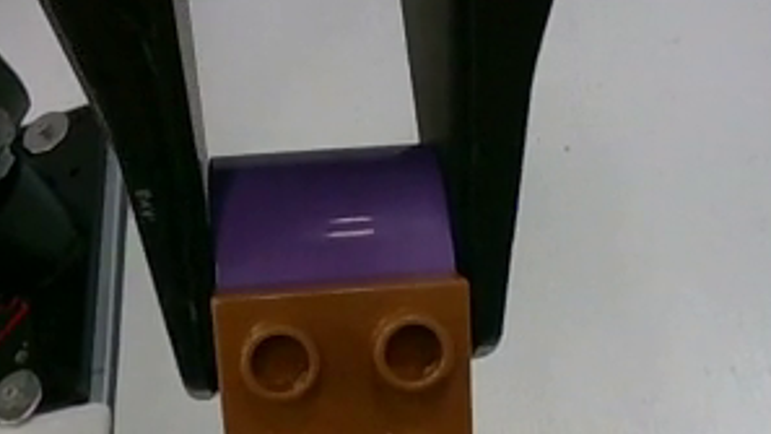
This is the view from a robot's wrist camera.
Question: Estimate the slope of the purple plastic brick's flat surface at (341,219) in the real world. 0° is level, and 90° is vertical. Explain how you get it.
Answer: Normal (right, down, forward): (0.02, -0.69, -0.72)
Up: (-0.30, -0.60, -0.75)
Result: 19 degrees.

